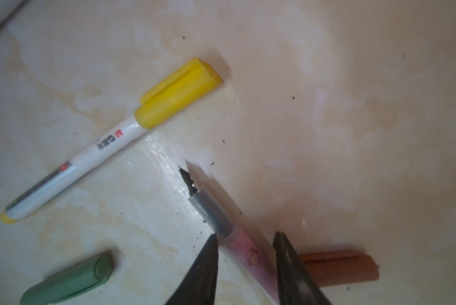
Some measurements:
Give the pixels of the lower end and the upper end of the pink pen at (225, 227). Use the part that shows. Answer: (283, 295) and (177, 170)
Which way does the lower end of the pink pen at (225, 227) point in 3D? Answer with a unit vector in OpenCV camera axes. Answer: (0.65, 0.76, 0.02)
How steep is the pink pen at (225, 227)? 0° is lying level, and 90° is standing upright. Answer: 3 degrees.
